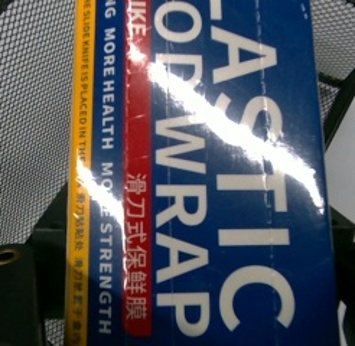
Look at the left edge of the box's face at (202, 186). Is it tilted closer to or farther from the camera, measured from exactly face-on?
closer

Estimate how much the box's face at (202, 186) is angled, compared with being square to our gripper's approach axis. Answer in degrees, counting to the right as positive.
-1

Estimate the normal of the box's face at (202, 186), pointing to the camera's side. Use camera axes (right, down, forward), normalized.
[0.07, -0.16, -0.99]

